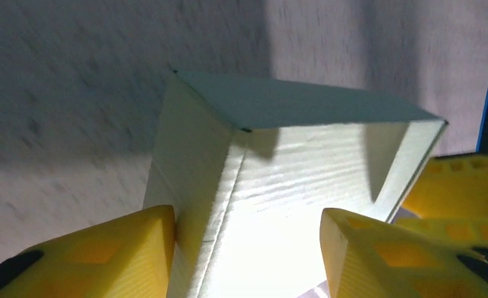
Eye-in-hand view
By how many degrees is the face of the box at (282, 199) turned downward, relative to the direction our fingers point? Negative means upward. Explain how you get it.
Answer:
Normal (right, down, forward): (0.58, 0.50, -0.65)
Fingers: (0.02, -0.55, 0.83)
Result: 4
